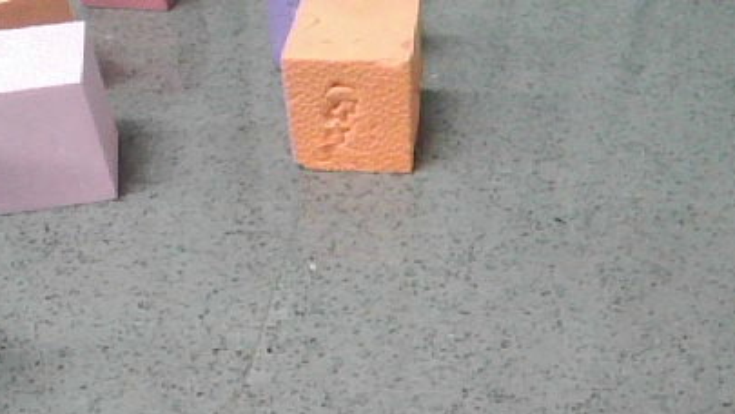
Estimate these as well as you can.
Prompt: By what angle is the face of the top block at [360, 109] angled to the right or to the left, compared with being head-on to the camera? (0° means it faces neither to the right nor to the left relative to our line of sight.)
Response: To the left by 8°.

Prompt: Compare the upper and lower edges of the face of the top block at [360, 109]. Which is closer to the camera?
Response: The upper edge.

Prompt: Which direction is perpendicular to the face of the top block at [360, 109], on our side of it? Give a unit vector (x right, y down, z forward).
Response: x=-0.12, y=0.60, z=-0.79

